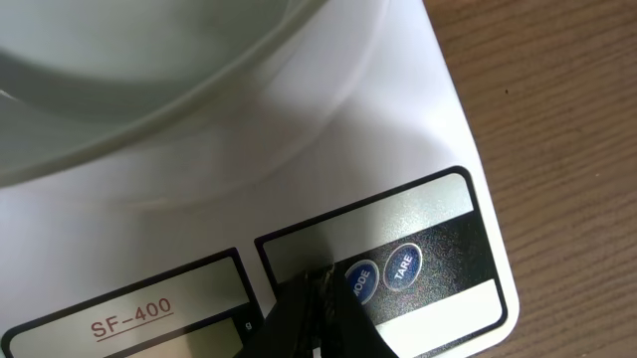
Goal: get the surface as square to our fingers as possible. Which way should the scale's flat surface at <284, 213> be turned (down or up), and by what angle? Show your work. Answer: Normal (right, down, forward): [0.10, 0.04, -0.99]
Fingers: [0.01, -0.44, 0.90]
Result: turn it down by 24°
